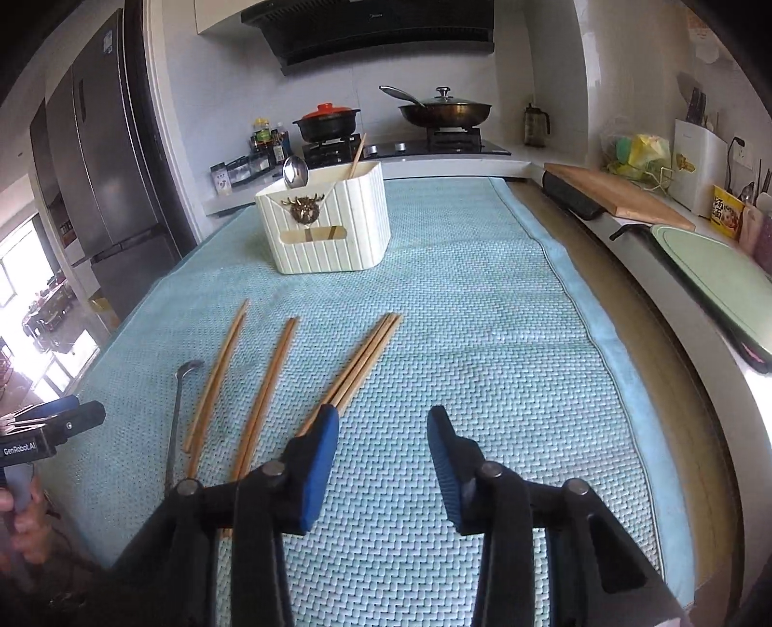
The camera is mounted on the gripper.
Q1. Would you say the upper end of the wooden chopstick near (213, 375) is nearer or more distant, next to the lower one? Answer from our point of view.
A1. More distant

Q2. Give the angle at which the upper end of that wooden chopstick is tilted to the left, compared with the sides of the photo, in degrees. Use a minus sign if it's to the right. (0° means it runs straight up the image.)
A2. -22

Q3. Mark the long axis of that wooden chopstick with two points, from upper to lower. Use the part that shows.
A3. (248, 299) and (186, 453)

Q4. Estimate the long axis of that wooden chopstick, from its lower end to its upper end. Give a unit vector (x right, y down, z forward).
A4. [-0.06, -0.61, 0.79]

